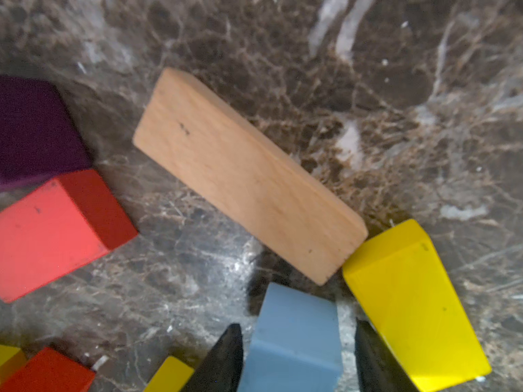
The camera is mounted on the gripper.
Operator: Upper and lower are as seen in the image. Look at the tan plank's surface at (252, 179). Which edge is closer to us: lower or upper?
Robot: the upper edge
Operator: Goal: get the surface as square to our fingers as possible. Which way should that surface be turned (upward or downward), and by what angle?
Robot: turn it downward by 7°
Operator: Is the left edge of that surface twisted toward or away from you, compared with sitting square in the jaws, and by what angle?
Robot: away from me by 5°
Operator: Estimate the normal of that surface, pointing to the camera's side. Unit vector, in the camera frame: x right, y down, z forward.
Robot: (-0.24, 0.30, -0.92)
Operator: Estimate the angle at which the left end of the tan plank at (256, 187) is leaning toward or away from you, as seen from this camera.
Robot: away from me by 3°
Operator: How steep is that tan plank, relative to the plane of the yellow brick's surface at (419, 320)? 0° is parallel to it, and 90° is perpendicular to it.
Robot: 0°
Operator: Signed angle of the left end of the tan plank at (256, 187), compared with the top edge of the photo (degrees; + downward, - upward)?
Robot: -39
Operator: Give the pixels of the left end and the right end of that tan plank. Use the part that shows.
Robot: (144, 96) and (349, 261)
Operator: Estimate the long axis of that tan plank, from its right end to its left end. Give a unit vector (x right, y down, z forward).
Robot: (-0.80, -0.60, 0.01)
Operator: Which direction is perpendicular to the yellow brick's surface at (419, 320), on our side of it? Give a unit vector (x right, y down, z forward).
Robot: (-0.23, 0.29, -0.93)
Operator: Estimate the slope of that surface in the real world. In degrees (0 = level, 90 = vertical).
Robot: 1°
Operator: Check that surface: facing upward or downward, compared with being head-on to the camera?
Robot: downward
